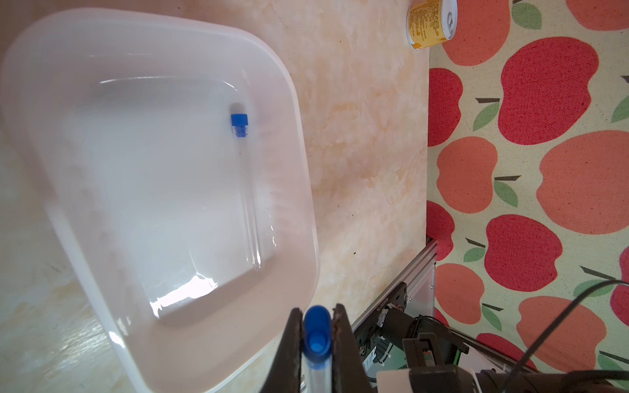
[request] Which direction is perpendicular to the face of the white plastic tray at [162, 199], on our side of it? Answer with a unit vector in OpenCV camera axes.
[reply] x=0.67, y=0.14, z=-0.73
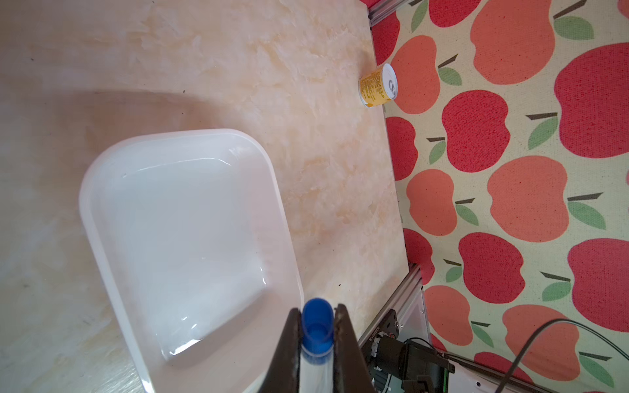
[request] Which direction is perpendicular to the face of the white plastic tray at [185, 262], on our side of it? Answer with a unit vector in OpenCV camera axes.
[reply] x=0.71, y=-0.05, z=-0.71
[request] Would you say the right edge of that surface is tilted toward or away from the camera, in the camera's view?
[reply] away
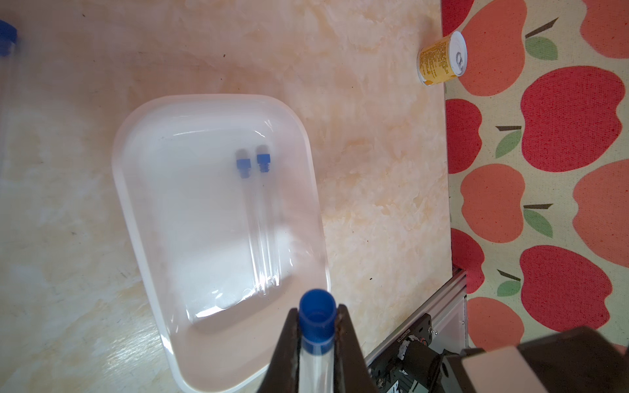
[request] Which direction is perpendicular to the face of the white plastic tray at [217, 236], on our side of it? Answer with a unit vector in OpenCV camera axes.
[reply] x=0.57, y=0.06, z=-0.82
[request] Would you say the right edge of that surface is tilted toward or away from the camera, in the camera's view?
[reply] away
